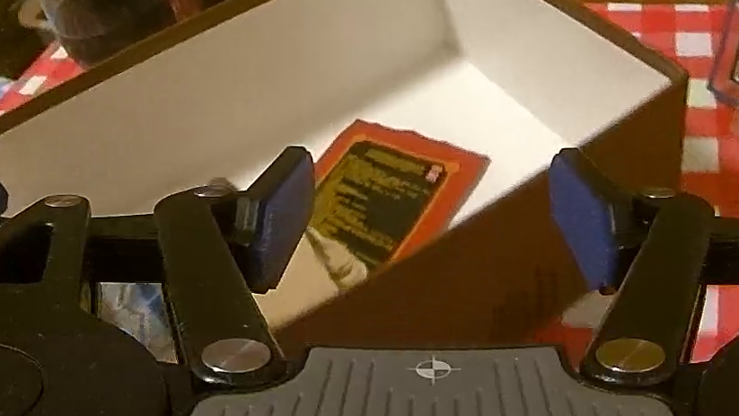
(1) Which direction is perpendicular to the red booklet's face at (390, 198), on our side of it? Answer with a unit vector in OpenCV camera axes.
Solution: x=-0.25, y=-0.58, z=-0.78
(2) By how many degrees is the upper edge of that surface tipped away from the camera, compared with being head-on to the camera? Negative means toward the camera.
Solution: 37
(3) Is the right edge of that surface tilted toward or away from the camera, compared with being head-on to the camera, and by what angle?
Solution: toward the camera by 16°
